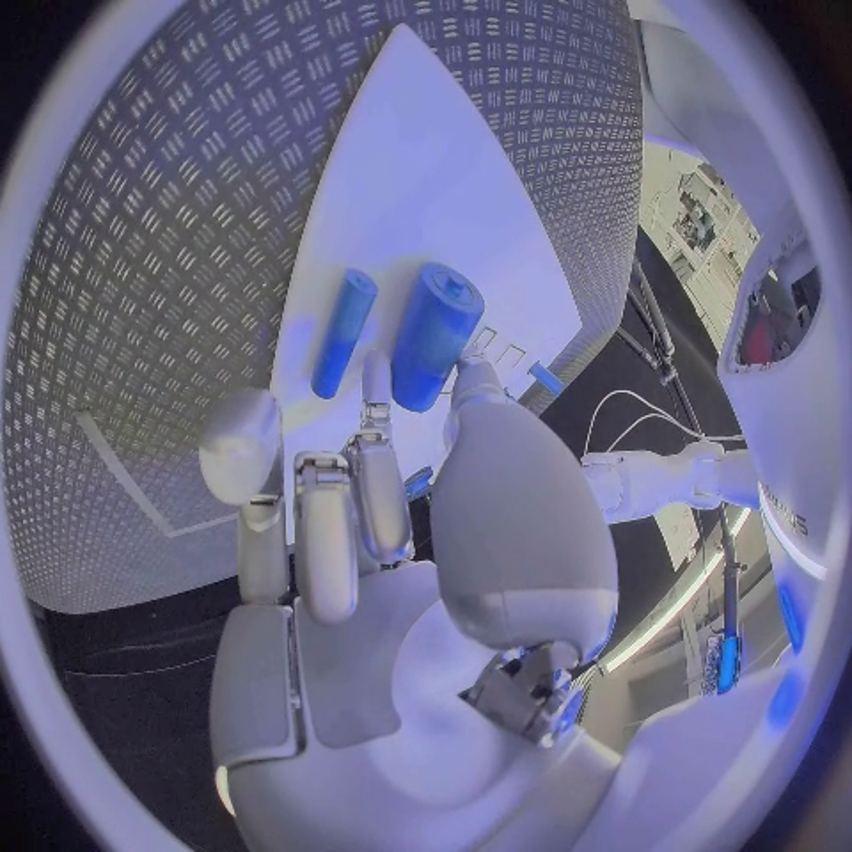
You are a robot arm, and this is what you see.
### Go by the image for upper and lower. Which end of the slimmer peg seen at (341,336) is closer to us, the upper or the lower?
upper

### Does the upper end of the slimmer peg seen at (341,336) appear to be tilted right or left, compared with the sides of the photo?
right

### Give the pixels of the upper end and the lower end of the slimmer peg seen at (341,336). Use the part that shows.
(367,276) and (318,396)

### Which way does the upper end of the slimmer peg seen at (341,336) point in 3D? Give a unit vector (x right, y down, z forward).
[0.58, -0.58, -0.57]

